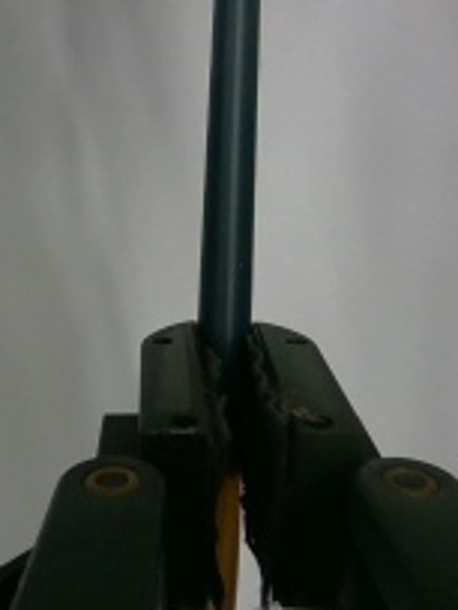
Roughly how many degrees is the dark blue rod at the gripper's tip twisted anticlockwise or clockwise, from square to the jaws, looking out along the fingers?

clockwise by 2 deg

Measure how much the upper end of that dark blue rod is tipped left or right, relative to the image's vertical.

right by 2 deg

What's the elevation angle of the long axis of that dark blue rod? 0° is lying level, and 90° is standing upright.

3 deg

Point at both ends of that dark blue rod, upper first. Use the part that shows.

x=237, y=1 and x=220, y=395

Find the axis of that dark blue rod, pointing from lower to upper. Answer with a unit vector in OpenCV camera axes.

(0.04, -1.00, -0.04)

